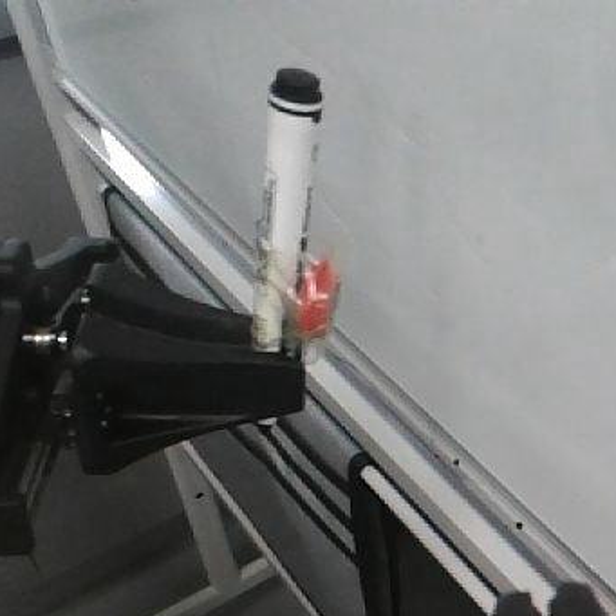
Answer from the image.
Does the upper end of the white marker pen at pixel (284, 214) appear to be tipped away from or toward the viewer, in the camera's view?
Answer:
Toward.
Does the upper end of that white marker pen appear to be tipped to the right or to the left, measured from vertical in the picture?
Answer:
Right.
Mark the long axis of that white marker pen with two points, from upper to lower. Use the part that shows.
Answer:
(304, 70) and (264, 351)
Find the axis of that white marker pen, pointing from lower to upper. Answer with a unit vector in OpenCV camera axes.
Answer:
[0.16, -0.88, -0.45]
